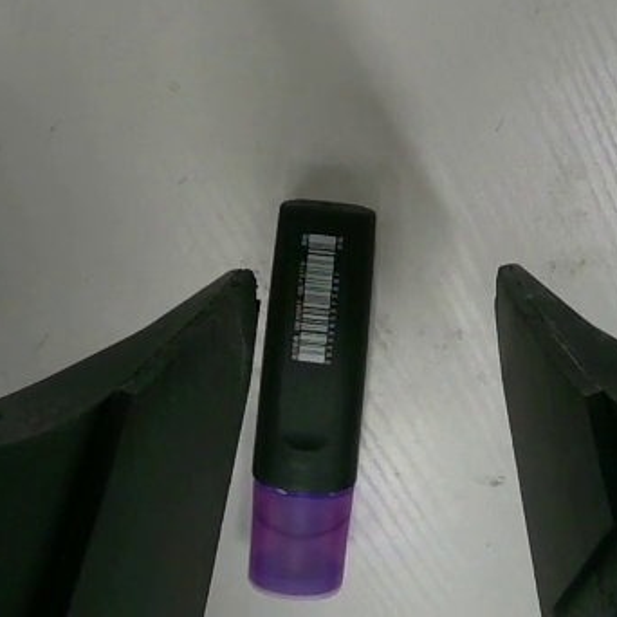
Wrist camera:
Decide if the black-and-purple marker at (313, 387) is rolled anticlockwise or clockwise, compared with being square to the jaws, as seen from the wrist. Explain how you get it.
Ends: upper (335, 203); lower (289, 597)
Axis, lower to upper (right, down, forward): x=0.10, y=-0.95, z=-0.31
Fingers: x=0.07, y=-0.86, z=0.50
Result: clockwise
